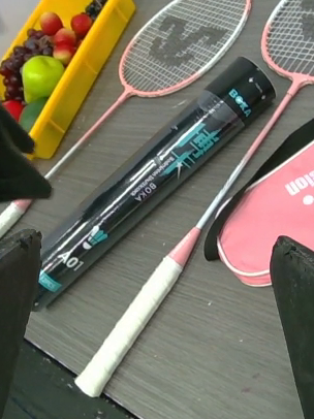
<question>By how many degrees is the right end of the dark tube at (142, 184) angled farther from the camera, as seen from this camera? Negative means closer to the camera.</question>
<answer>-6</answer>
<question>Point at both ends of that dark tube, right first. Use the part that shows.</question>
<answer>(262, 73) and (22, 296)</answer>
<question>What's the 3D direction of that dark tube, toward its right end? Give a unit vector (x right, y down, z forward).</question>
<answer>[0.73, -0.67, -0.11]</answer>
